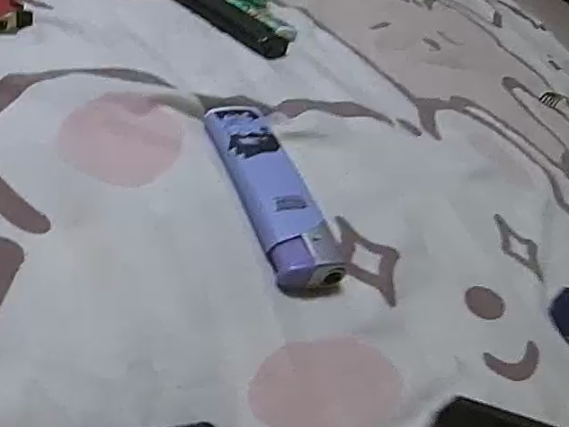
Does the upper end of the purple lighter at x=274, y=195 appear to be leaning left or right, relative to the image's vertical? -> left
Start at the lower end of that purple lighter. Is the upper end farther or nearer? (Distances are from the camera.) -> farther
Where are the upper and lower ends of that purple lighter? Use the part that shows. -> x=224, y=101 and x=318, y=292
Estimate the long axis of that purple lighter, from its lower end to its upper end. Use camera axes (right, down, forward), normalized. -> [-0.34, -0.70, 0.62]
